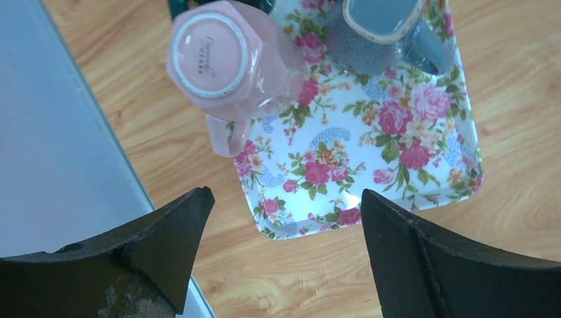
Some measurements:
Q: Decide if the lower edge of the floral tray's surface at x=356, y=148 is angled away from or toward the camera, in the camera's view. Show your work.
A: Normal (right, down, forward): (-0.20, 0.19, -0.96)
Result: away
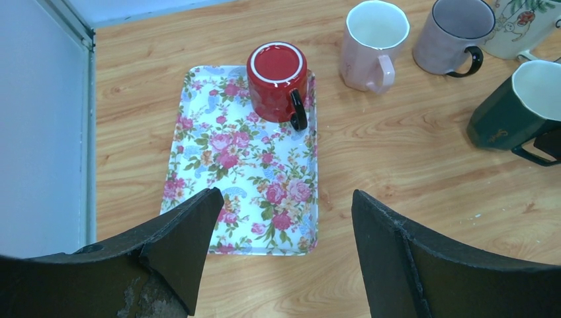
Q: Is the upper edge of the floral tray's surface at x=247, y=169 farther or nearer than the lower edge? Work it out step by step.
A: Normal (right, down, forward): (-0.04, -0.37, -0.93)
Result: farther
